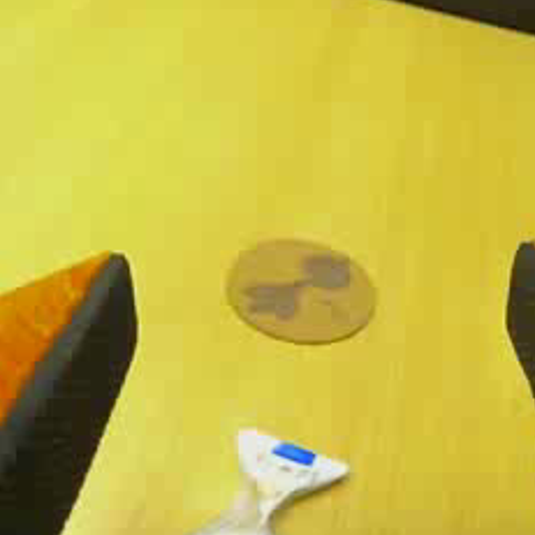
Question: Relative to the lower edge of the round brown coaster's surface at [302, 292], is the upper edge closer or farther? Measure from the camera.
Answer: Farther

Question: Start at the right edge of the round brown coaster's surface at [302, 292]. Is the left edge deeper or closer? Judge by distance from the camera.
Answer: Closer

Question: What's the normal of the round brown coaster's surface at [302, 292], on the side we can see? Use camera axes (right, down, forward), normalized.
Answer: [0.18, -0.61, -0.77]

